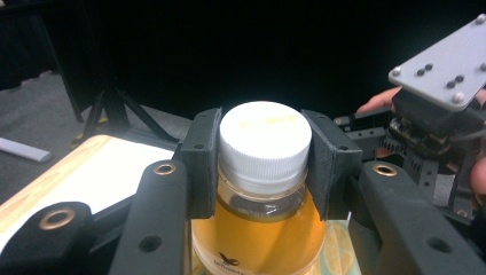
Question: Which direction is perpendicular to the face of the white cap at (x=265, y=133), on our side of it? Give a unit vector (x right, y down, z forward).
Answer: x=0.01, y=-0.78, z=-0.63

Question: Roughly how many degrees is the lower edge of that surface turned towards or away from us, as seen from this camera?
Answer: 52° towards

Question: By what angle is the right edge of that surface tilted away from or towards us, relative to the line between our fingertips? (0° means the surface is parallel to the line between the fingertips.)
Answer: 1° away

